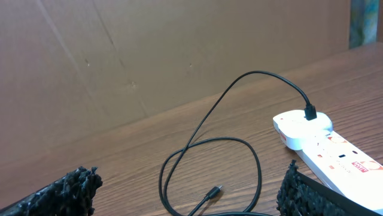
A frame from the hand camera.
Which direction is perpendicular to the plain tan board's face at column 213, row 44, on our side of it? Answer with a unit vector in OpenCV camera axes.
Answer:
(0.03, 0.42, -0.91)
